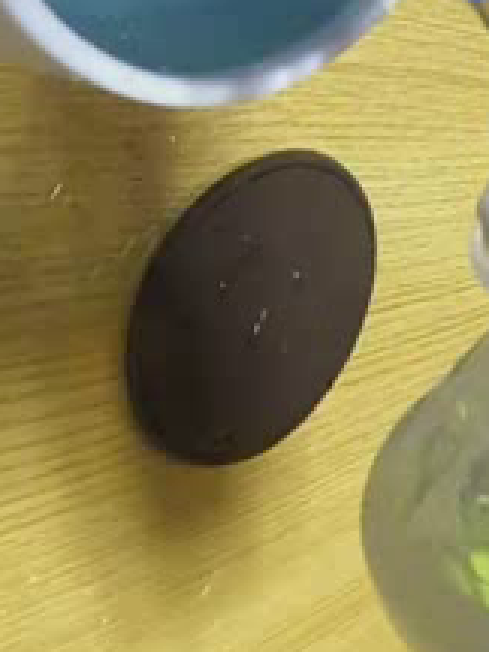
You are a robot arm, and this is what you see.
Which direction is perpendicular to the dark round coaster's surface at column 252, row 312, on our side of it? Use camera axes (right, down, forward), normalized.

x=0.66, y=0.38, z=-0.65

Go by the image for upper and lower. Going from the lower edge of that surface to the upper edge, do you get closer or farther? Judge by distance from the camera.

Closer.

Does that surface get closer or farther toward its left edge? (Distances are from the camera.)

Closer.

